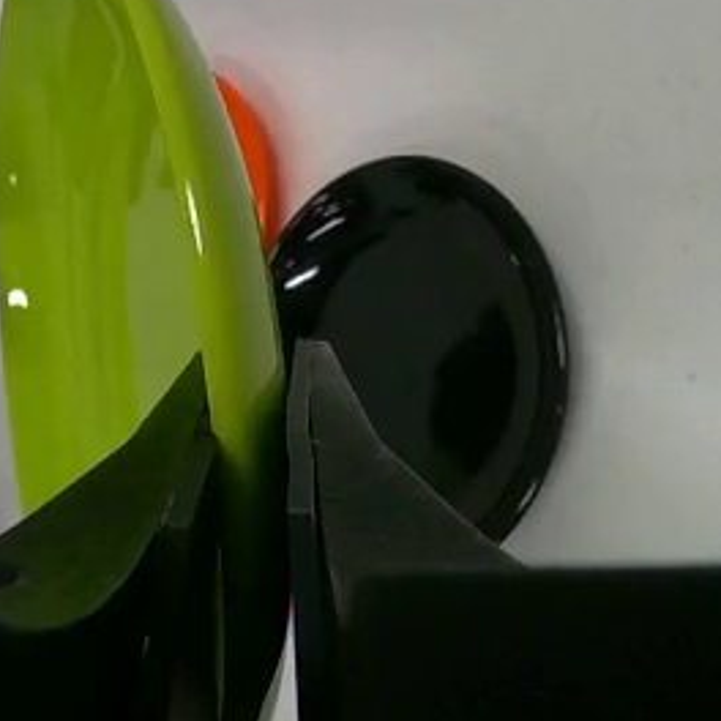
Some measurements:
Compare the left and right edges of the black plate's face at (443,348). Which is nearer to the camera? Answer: The right edge.
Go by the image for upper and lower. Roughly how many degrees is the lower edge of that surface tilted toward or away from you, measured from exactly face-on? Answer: 4° toward me.
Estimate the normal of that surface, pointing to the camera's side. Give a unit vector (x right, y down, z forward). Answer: (-0.71, -0.05, -0.70)
